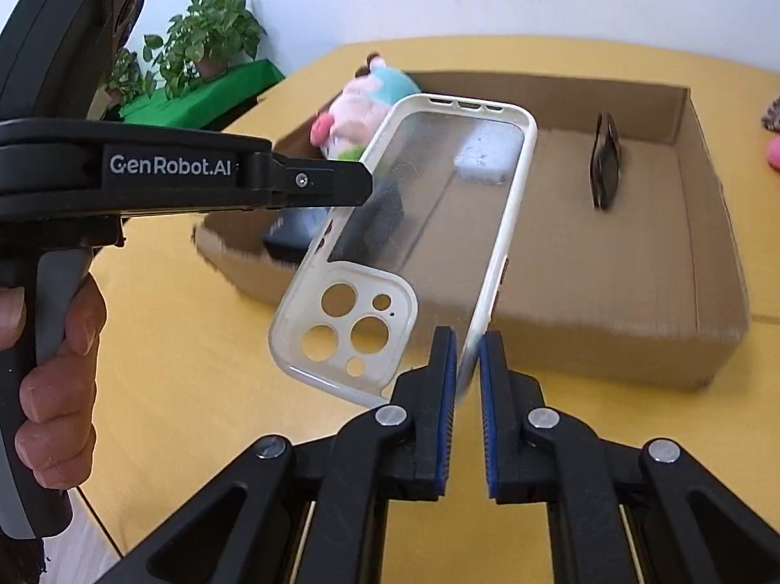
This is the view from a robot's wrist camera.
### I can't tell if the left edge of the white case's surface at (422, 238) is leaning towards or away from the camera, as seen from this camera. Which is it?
away

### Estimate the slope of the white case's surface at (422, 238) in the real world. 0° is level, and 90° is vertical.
15 degrees

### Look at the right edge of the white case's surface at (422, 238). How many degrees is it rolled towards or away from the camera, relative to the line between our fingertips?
towards by 6 degrees

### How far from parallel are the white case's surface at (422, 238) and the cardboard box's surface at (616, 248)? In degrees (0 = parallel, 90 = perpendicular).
14 degrees

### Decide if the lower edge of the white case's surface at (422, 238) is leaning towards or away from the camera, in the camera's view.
towards

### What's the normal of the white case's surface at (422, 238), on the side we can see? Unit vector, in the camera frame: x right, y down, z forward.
[-0.27, -0.41, -0.87]

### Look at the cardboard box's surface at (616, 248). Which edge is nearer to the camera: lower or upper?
lower

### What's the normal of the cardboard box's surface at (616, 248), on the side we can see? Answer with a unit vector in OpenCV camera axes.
[-0.25, -0.62, -0.75]

